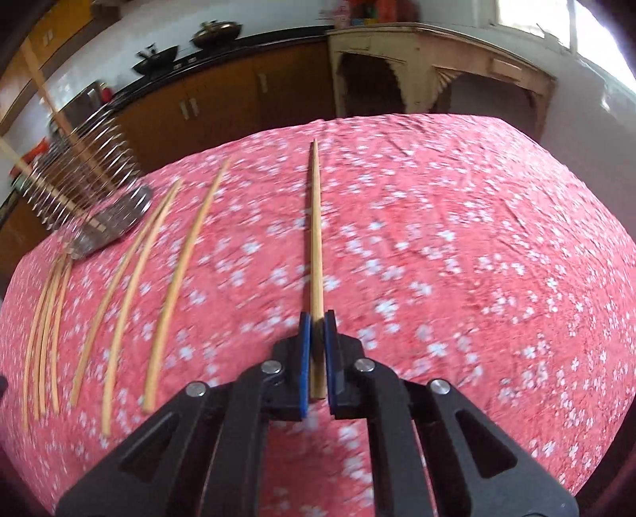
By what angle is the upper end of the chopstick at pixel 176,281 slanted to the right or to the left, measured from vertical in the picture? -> Right by 18 degrees
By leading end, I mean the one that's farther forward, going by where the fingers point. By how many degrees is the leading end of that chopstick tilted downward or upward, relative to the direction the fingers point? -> Up by 37 degrees
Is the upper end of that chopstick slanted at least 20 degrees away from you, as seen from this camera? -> Yes
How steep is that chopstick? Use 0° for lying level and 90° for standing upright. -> 0 degrees
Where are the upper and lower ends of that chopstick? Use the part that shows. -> 229,157 and 148,411
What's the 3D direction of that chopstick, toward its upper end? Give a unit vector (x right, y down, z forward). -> x=-0.02, y=-0.78, z=0.62
